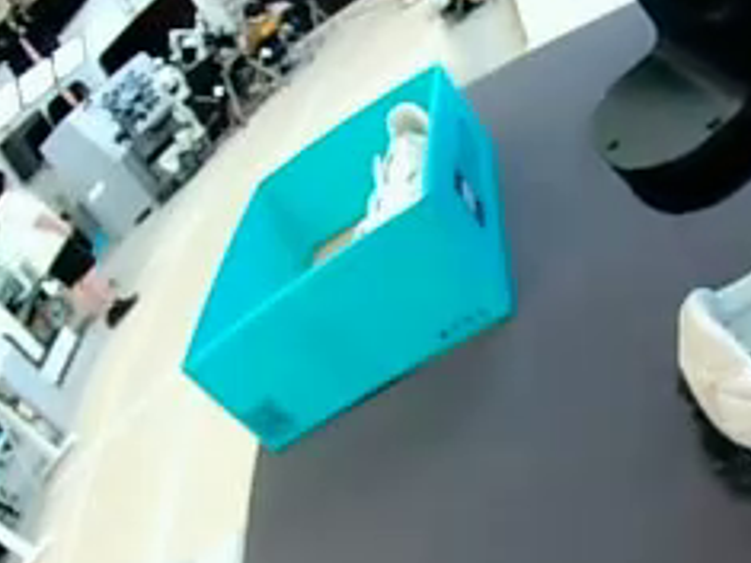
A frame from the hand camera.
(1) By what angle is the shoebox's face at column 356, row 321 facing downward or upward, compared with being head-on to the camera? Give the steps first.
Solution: Normal (right, down, forward): (-0.04, 0.58, -0.81)
Result: down by 39°
